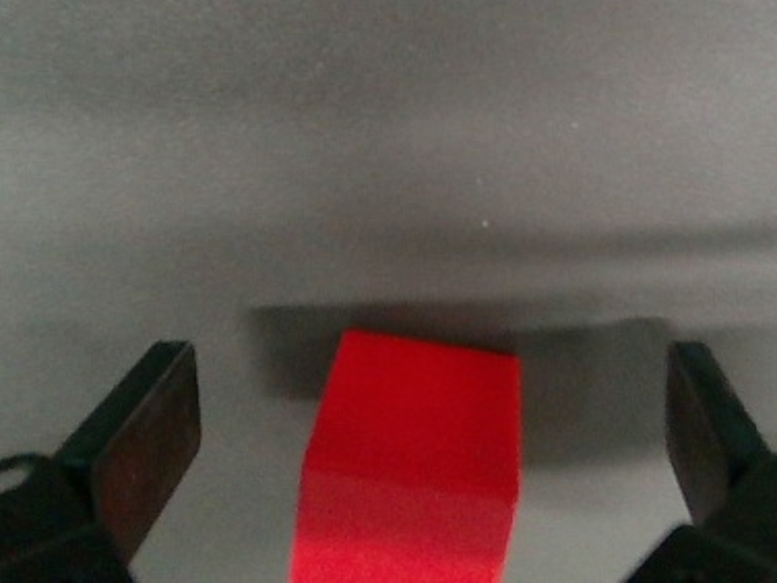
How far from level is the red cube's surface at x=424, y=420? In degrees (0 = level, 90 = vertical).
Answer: 87 deg
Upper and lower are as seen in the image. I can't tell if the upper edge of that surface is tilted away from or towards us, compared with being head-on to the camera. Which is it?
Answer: Away
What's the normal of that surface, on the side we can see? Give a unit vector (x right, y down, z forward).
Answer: [0.08, -0.82, -0.57]
